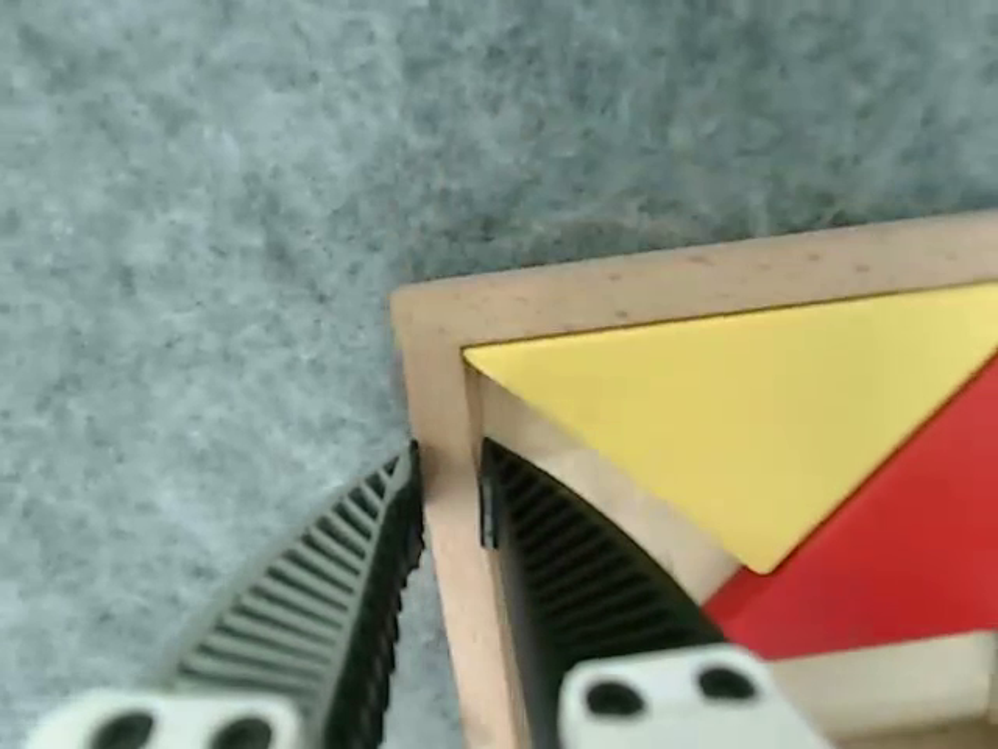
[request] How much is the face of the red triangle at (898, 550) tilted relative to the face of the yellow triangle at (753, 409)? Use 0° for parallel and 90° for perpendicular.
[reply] 1 degree.
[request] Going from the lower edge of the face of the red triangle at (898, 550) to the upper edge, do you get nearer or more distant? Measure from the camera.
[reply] Nearer.
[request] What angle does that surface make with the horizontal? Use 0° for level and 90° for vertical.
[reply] 2 degrees.
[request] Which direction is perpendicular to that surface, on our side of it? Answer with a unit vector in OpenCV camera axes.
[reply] x=0.03, y=0.33, z=-0.94
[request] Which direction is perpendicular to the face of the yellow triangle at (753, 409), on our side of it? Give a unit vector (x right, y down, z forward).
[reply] x=0.04, y=0.33, z=-0.94
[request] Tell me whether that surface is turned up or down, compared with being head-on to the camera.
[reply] Down.
